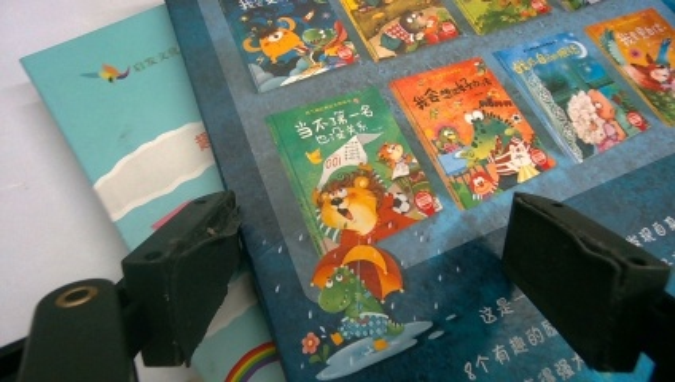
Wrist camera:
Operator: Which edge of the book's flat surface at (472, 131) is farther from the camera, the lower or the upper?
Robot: The upper edge
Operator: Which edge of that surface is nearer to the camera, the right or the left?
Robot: The left edge
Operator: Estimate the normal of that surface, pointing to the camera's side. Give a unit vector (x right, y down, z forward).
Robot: [0.08, -0.38, -0.92]
